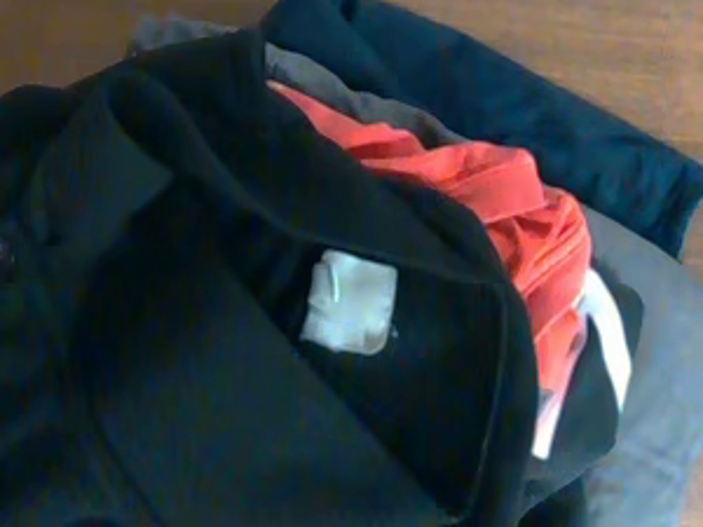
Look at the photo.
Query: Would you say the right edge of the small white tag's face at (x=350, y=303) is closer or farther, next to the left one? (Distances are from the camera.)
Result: farther
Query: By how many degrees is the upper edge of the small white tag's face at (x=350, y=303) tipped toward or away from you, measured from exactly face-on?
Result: 5 degrees away from me
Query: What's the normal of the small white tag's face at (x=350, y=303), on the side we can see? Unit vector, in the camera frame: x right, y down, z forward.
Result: (0.17, -0.14, -0.98)
